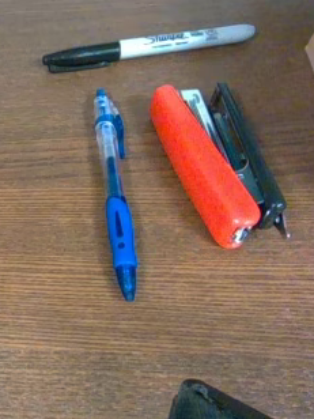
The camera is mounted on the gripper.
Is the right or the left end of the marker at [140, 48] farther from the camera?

right

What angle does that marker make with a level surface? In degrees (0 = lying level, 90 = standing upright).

1 deg

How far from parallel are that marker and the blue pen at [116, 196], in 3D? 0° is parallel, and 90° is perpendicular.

82 deg

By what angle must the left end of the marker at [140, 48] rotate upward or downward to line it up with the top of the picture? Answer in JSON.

{"turn": "up", "degrees": 9}

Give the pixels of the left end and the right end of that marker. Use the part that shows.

[42, 64] and [255, 29]

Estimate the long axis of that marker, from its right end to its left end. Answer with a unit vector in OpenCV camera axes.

(-0.95, 0.12, -0.30)

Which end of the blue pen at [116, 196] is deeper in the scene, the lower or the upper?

upper

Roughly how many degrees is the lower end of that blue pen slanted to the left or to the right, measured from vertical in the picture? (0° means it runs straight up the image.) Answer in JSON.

{"direction": "right", "degrees": 7}

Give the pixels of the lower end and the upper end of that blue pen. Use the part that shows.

[128, 301] and [103, 87]

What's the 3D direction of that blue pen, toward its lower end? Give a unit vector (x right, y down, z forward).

(0.14, 0.79, -0.60)

